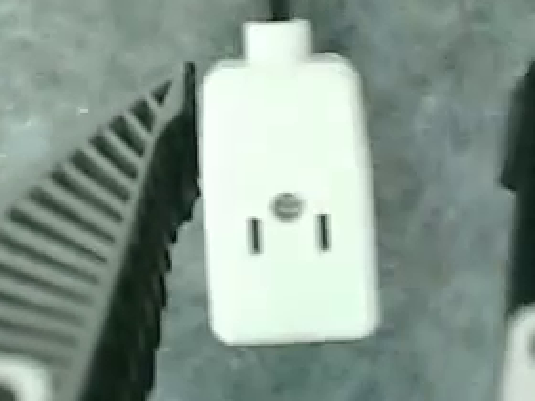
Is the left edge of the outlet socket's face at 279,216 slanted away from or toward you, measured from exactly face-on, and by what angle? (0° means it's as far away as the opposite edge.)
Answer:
3° toward
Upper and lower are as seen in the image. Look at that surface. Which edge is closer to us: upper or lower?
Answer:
upper
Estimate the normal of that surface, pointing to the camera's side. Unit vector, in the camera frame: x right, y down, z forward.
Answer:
[0.04, 0.33, -0.94]
